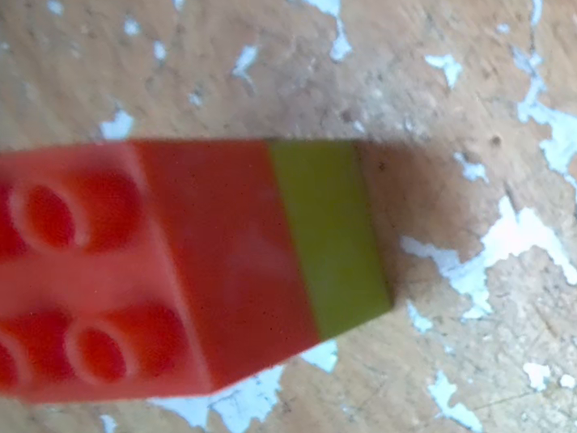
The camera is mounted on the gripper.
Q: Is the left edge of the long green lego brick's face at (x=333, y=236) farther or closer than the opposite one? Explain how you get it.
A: Normal (right, down, forward): [0.73, -0.11, -0.68]
Result: closer
